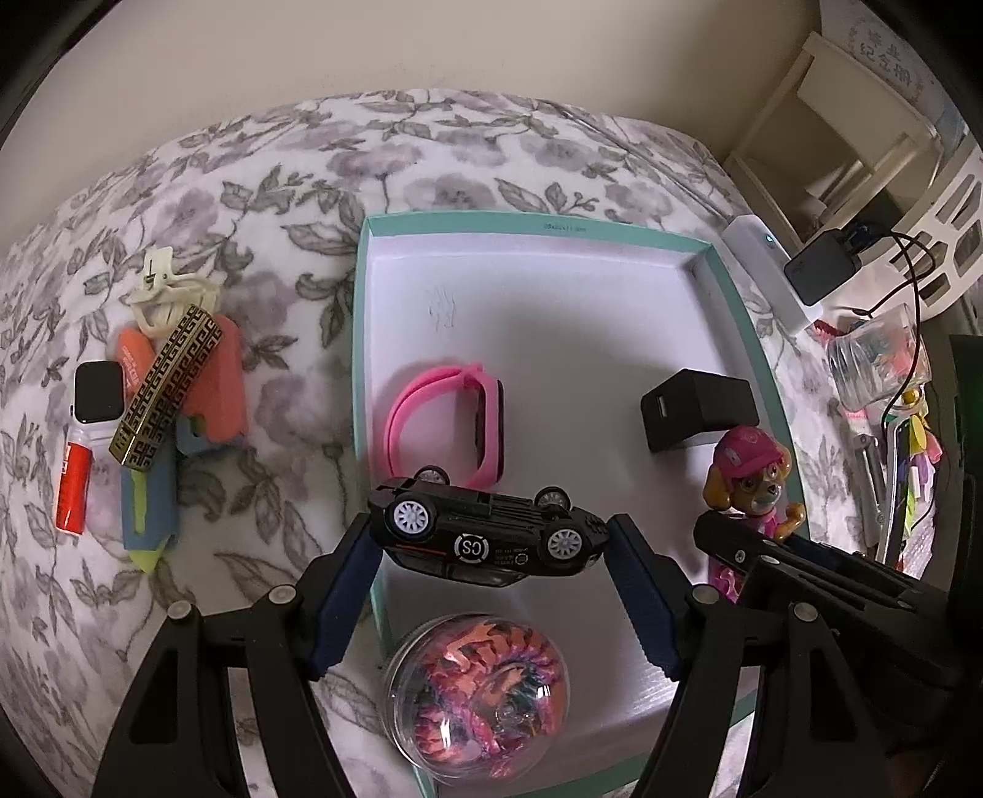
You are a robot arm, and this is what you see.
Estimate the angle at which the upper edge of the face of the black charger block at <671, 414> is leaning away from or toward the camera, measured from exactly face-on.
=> 3° toward
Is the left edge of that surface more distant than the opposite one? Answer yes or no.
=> yes
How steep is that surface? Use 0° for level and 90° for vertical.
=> 85°
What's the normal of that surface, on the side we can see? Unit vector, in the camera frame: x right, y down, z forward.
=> [-0.96, 0.03, -0.27]
